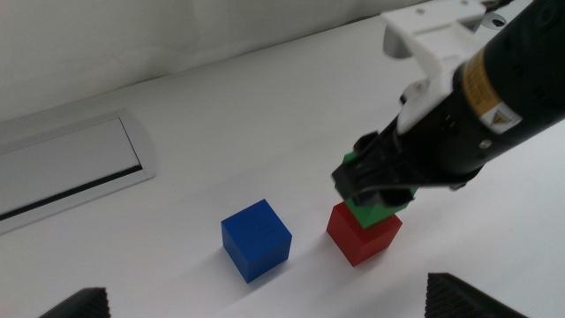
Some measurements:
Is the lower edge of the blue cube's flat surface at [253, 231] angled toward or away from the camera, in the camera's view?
Toward
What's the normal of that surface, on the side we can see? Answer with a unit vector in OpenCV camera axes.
x=0.10, y=-0.53, z=-0.84
